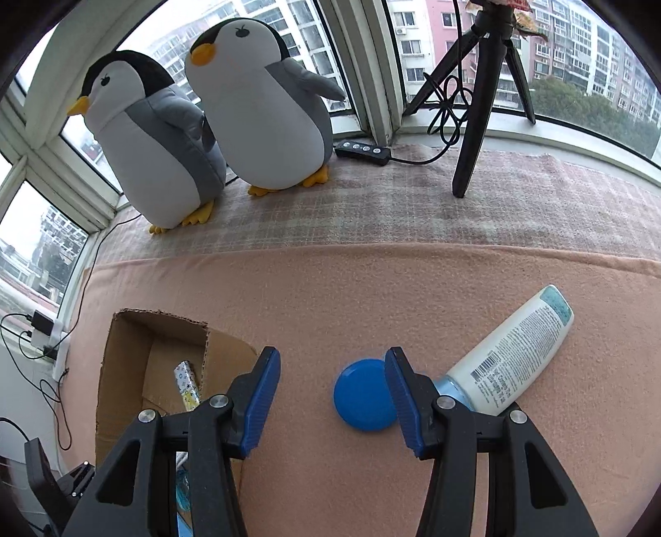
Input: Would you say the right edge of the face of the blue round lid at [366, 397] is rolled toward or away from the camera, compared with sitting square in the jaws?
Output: toward the camera
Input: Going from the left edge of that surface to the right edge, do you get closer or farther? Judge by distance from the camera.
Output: closer
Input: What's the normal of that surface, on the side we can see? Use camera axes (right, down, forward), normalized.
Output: (-0.28, -0.46, -0.84)
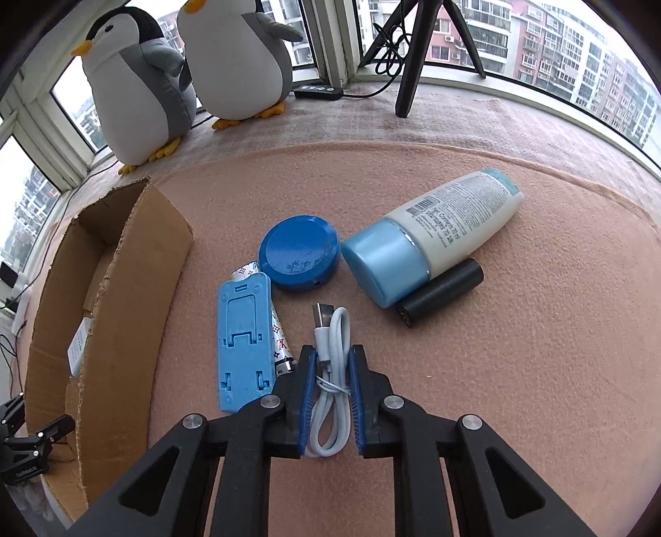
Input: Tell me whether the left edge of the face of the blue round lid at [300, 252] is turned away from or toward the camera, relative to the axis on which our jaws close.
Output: away from the camera
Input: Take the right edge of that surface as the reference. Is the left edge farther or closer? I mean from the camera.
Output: farther
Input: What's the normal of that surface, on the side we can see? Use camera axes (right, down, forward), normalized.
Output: (-0.15, -0.46, -0.87)
